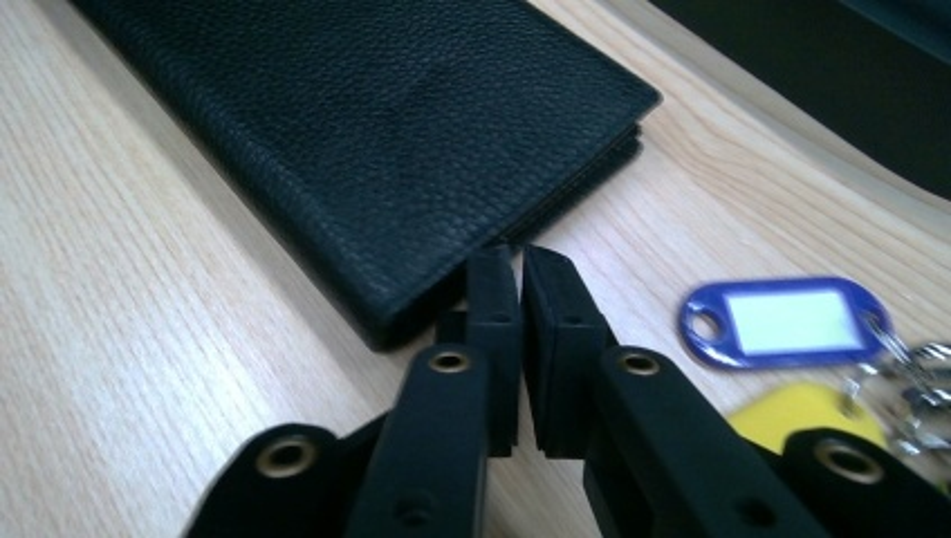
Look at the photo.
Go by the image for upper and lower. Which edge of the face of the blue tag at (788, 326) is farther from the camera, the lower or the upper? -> the upper edge
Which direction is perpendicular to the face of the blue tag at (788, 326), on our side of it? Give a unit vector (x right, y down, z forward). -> x=-0.05, y=-0.45, z=-0.89
